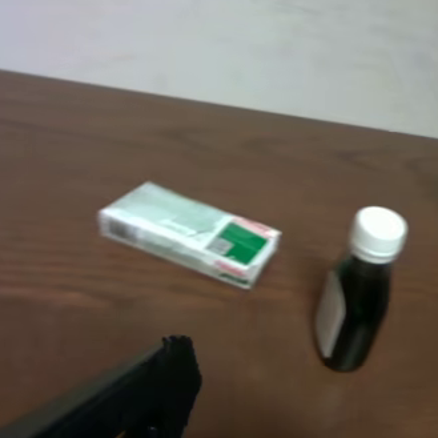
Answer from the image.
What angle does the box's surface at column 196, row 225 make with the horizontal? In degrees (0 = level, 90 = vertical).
5°

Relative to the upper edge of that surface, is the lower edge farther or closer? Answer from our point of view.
closer

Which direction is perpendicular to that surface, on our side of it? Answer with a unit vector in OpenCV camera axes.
(0.02, -0.75, -0.66)

